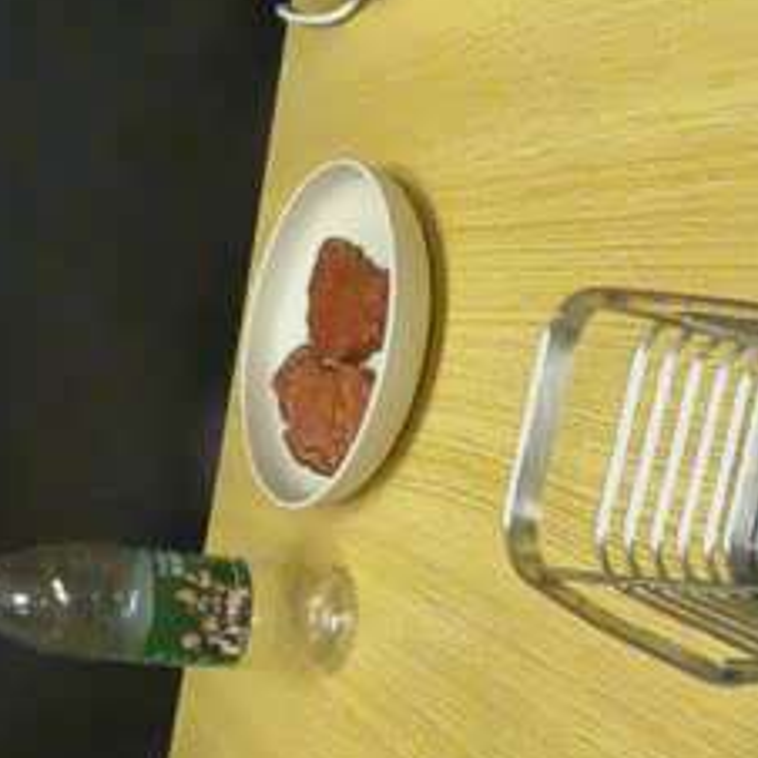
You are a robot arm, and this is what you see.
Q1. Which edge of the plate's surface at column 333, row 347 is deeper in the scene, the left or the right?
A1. Left

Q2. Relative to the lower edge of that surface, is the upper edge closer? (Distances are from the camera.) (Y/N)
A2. N

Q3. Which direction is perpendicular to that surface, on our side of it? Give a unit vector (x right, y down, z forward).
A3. x=-0.87, y=-0.15, z=-0.47

